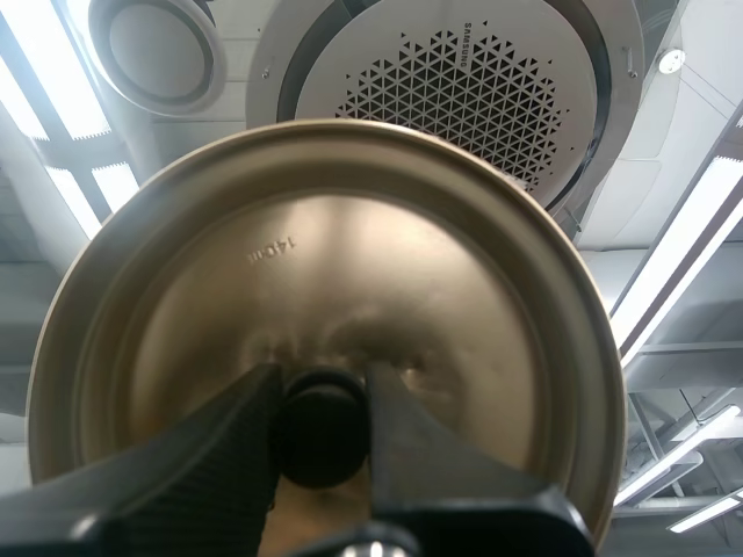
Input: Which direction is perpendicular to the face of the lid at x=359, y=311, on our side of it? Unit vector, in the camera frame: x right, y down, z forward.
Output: (-0.03, -0.03, -1.00)
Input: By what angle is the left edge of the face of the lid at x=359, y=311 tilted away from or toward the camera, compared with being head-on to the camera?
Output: 3 degrees away
